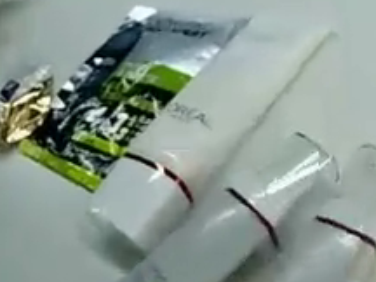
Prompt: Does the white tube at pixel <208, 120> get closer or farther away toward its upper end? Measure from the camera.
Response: Farther away

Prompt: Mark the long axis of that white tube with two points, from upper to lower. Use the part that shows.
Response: <310, 12> and <114, 234>

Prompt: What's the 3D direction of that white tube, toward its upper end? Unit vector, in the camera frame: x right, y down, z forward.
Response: x=0.58, y=-0.66, z=0.49

